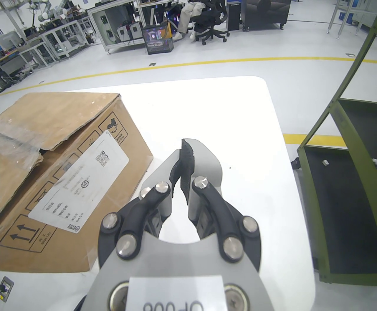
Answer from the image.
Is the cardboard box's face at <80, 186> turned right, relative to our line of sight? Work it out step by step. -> Normal (right, down, forward): x=0.93, y=0.20, z=-0.32
Result: yes
